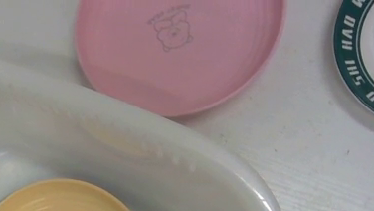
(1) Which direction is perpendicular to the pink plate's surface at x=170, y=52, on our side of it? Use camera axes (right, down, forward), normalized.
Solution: (-0.03, -0.39, -0.92)
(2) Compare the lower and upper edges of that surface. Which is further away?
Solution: The upper edge
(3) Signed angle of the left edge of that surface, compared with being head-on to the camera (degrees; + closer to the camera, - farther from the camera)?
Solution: -5
